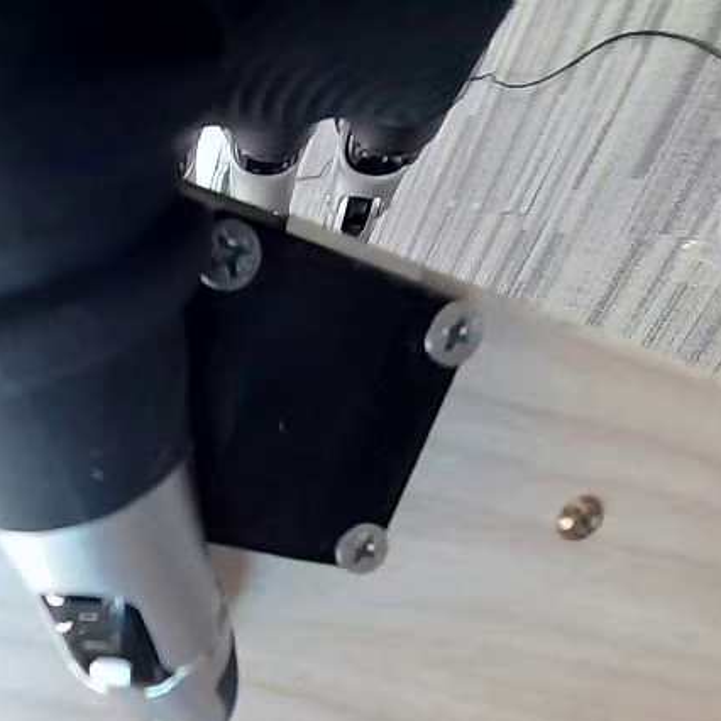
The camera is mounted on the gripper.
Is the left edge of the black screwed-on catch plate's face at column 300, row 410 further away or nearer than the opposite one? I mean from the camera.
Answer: Nearer.
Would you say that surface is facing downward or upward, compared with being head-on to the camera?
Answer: Down.
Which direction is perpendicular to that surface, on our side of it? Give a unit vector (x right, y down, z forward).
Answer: [0.44, 0.30, -0.84]
